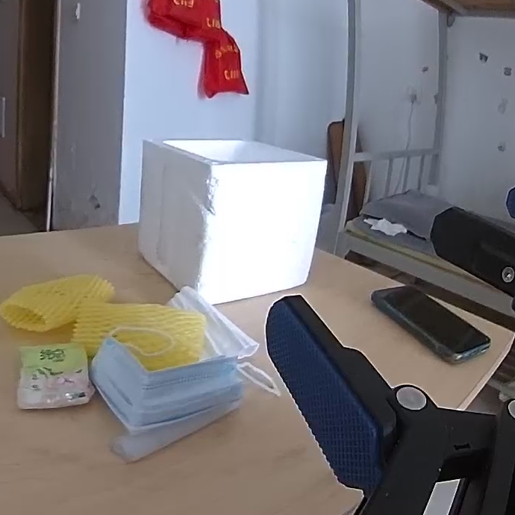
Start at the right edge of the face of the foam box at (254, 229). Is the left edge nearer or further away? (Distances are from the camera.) Nearer
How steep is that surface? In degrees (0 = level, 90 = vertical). 89°
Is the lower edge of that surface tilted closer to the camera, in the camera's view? Nope
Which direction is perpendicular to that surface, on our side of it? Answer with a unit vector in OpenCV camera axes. (0.59, 0.38, -0.72)
